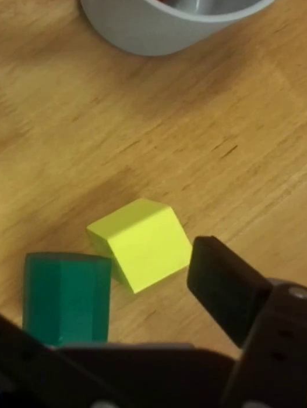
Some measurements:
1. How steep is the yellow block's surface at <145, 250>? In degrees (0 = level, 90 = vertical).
2 deg
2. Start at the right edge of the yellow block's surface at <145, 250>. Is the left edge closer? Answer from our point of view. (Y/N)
Y
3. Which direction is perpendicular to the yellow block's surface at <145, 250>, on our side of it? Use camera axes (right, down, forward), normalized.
x=0.40, y=0.00, z=-0.92
